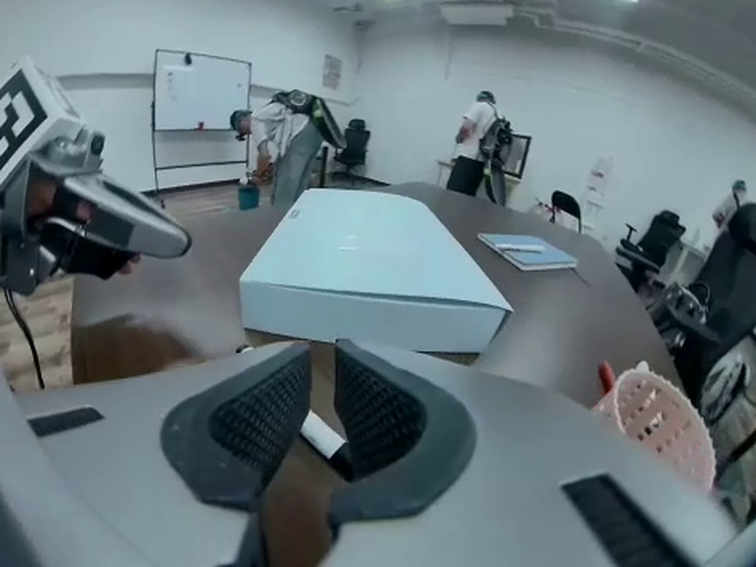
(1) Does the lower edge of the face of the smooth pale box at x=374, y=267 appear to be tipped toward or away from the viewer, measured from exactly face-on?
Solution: Toward the viewer
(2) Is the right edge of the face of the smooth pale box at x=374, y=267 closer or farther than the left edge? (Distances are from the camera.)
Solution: Farther
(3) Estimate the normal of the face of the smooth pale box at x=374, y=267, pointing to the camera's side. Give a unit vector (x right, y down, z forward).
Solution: [0.19, -0.80, -0.56]
